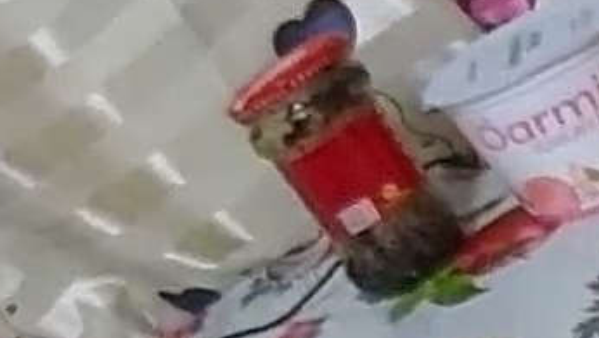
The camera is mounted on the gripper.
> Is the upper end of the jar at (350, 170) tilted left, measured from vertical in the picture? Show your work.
Ends: upper (278, 60); lower (423, 280)
Result: Yes.
